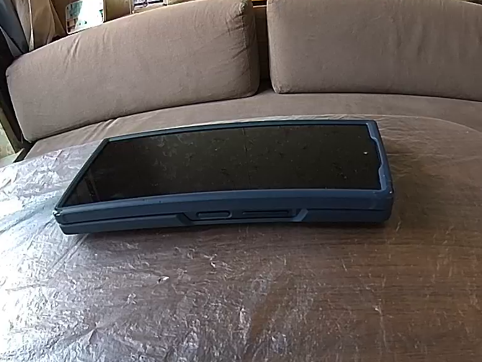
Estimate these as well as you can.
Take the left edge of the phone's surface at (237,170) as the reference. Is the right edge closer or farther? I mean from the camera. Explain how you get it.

Normal (right, down, forward): (-0.15, -0.80, -0.59)
Result: closer

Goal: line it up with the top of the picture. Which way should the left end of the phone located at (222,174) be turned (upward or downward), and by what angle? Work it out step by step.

Ends: left (52,195); right (394,171)
Result: turn it upward by 4 degrees

